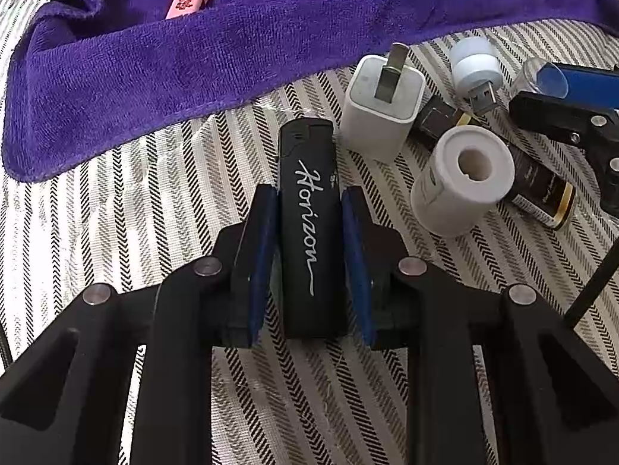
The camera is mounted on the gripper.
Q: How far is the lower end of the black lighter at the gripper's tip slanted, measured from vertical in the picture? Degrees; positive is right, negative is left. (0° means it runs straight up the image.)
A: 3
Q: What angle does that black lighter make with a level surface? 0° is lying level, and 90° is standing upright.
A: 4 deg.
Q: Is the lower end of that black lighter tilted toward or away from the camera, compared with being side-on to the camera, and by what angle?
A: 15 deg toward.
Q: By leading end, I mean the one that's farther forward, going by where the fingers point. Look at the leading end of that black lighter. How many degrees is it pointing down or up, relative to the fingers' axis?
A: 41 deg up.
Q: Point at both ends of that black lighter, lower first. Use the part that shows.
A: [319, 340] and [305, 115]
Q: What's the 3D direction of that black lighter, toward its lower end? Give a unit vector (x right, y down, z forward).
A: (0.06, 0.97, -0.23)
